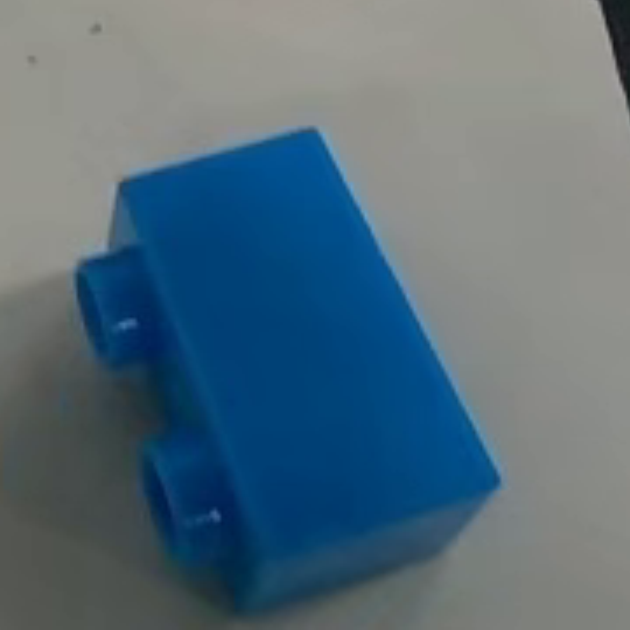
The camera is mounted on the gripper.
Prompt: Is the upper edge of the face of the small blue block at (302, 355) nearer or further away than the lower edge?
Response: further away

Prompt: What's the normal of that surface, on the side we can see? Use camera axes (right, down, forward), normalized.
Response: [0.13, -0.43, -0.89]

